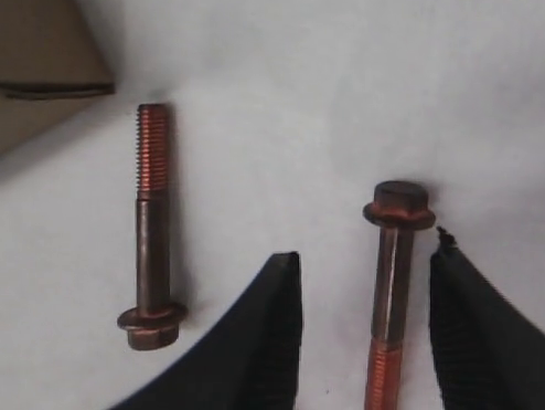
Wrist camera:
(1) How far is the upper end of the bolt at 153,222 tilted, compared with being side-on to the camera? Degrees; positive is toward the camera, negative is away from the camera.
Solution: 8
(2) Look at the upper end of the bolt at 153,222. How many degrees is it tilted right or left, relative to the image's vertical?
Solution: Right by 1 degree
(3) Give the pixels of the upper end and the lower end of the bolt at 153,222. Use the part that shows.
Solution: 154,104 and 151,350
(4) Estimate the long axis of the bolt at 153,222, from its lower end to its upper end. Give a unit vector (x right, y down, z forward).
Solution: x=-0.01, y=-0.99, z=-0.11
